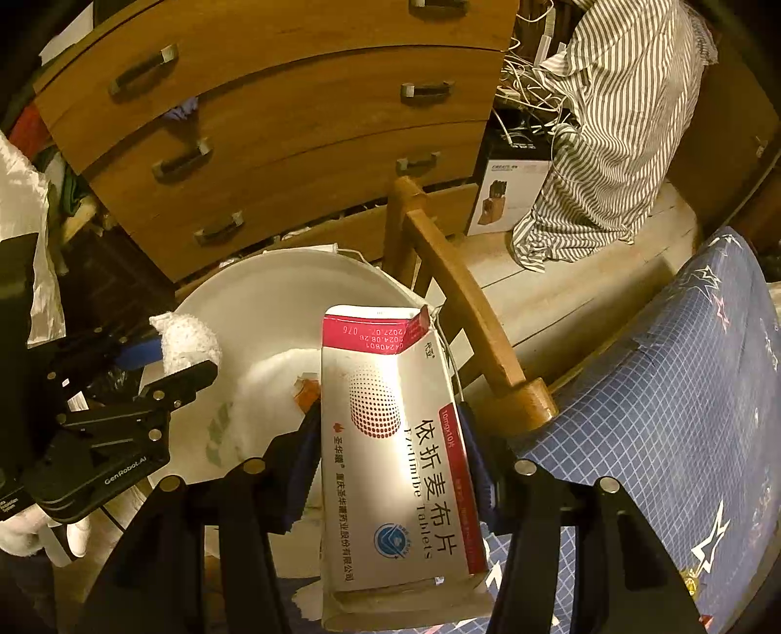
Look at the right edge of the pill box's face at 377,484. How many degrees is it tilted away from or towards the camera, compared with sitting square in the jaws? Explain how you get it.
Normal (right, down, forward): (0.12, -0.71, -0.69)
Line between the fingertips: (1.00, 0.00, 0.01)
Result: Away from the camera by 6 degrees.
